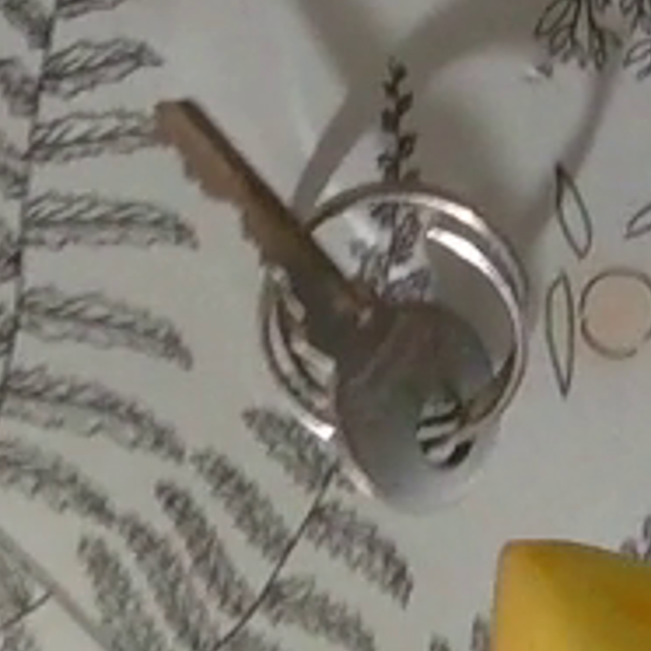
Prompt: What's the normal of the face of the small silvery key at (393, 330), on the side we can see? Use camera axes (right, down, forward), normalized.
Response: (0.17, 0.26, -0.95)

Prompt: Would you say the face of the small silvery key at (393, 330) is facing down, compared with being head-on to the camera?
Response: Yep.

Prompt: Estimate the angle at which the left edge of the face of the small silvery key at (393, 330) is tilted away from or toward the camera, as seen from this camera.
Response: Toward the camera by 13°.

